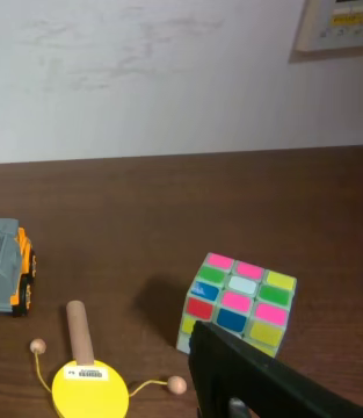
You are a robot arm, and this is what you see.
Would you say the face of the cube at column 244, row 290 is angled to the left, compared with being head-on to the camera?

no

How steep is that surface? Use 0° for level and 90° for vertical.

2°

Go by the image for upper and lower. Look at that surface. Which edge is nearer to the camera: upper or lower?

the lower edge

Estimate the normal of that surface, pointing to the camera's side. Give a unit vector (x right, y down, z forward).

(0.11, -0.85, -0.51)

